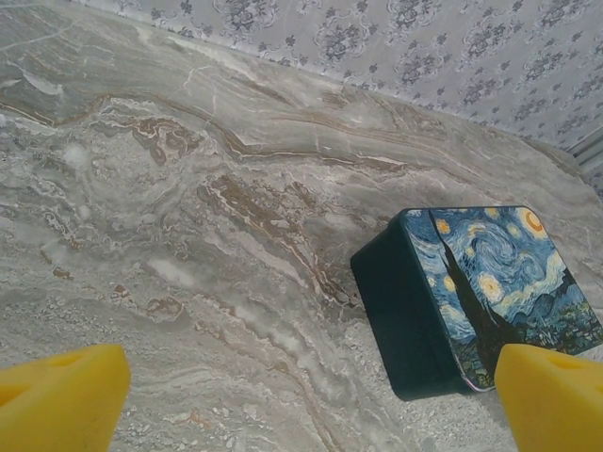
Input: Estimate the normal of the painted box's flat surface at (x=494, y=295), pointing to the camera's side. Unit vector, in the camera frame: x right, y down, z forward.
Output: [0.40, -0.48, -0.78]
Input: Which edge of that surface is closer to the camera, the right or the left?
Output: the left edge
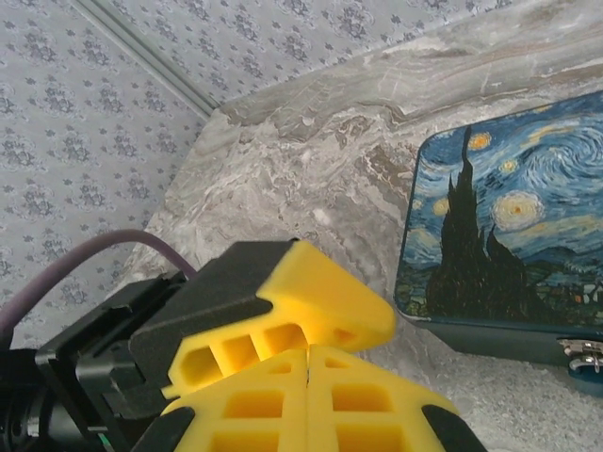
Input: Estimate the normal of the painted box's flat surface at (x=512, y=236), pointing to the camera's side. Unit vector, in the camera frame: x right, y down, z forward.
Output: [-0.62, -0.48, -0.62]
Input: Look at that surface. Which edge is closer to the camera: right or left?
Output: the right edge
